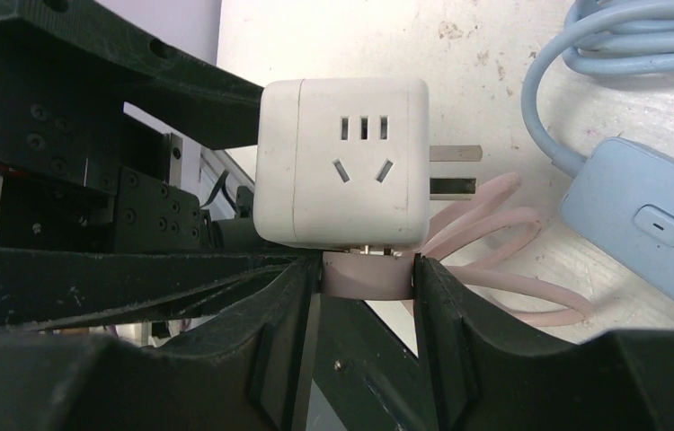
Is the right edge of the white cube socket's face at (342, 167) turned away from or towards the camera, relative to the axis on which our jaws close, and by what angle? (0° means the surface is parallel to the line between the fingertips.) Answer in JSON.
{"direction": "towards", "degrees": 6}
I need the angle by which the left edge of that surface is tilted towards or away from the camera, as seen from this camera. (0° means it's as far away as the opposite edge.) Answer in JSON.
{"direction": "away", "degrees": 10}
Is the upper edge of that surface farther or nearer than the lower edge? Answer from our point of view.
Farther.
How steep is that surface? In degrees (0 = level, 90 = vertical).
47 deg.
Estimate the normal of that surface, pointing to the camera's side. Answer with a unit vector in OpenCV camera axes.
x=-0.19, y=-0.13, z=-0.97
